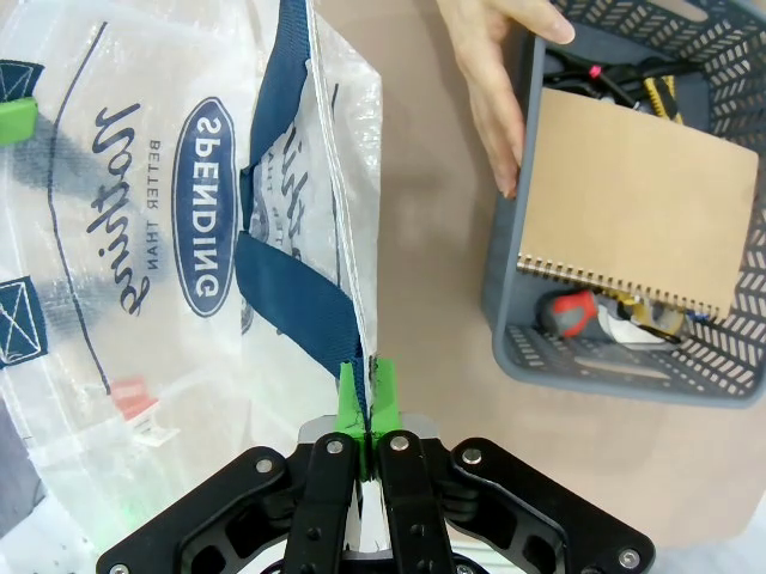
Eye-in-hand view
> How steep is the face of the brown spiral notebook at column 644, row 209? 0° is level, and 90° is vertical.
6 degrees
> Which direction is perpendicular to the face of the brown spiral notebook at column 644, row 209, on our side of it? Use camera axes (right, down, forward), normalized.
x=-0.16, y=0.17, z=-0.97
